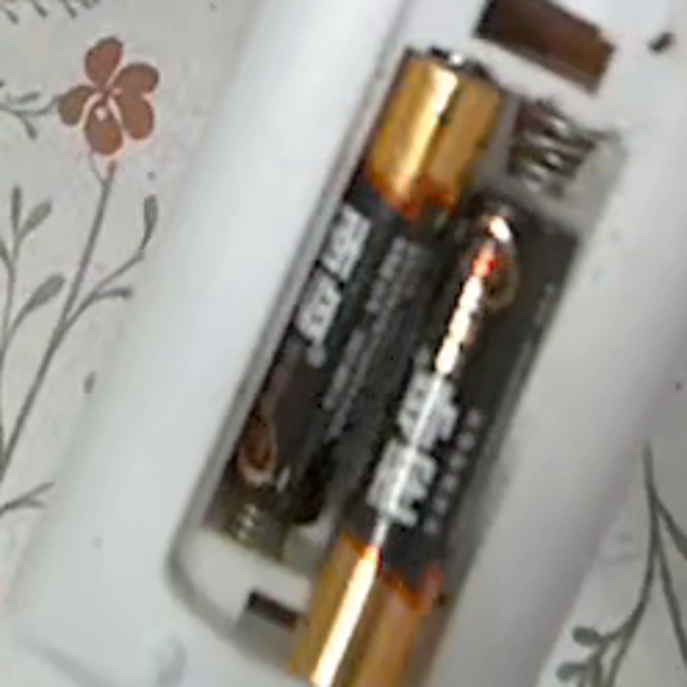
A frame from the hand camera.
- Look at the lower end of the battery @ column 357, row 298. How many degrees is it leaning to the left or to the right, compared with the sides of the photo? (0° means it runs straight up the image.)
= 24 degrees left
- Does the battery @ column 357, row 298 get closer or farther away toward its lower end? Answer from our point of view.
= farther away
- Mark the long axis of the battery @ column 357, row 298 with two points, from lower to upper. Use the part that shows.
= column 248, row 540 and column 463, row 64
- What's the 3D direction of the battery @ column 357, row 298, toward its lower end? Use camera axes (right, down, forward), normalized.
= [-0.42, 0.85, 0.32]
